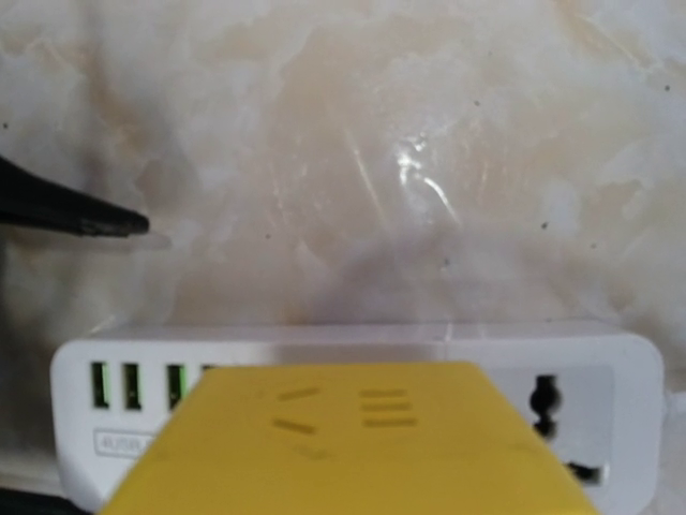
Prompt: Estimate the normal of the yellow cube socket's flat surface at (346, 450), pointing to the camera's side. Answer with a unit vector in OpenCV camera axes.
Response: x=0.00, y=-0.99, z=-0.11

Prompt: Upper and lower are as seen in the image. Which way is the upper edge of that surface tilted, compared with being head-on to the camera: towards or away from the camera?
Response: Away.

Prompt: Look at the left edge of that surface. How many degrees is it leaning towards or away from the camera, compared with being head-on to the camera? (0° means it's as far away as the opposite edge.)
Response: 1 degree towards.

